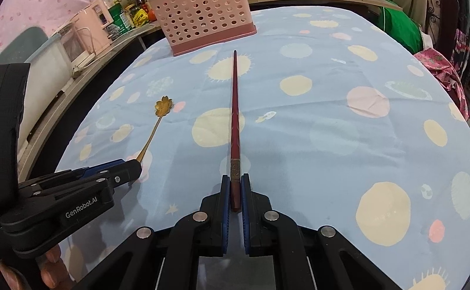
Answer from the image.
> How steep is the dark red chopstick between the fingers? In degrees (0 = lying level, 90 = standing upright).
1 deg
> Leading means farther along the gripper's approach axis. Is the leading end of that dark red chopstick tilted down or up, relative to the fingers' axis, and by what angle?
up by 34 deg
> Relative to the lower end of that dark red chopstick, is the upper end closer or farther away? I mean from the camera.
farther away
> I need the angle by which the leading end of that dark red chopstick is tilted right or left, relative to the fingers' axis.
0 deg
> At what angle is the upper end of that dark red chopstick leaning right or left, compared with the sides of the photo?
0 deg
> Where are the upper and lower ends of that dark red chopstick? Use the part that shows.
(235, 50) and (235, 212)
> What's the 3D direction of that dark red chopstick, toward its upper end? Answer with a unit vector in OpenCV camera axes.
x=0.00, y=-0.79, z=0.62
